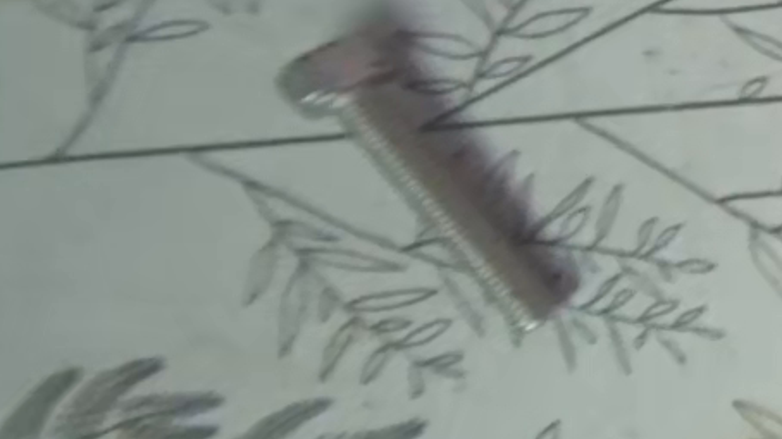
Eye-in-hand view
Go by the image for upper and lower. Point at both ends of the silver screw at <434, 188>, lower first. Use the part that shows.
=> <550, 316> and <309, 51>
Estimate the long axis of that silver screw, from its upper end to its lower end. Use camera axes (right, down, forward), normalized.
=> x=0.58, y=0.78, z=-0.23
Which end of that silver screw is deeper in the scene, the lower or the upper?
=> Upper
